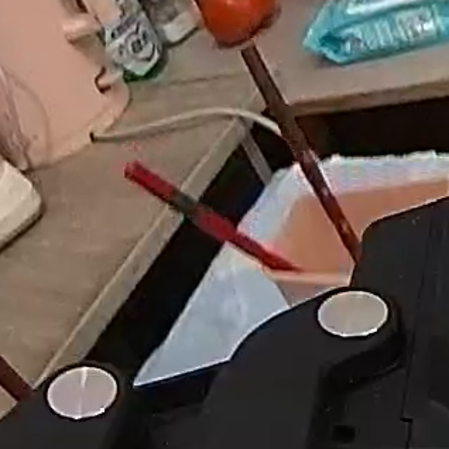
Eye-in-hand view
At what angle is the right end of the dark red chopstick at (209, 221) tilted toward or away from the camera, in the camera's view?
23° away from the camera

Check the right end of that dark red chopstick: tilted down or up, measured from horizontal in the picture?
Down

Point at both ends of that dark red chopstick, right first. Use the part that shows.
(294, 274) and (126, 165)

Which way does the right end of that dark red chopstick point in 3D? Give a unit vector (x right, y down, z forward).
[0.77, 0.49, 0.41]

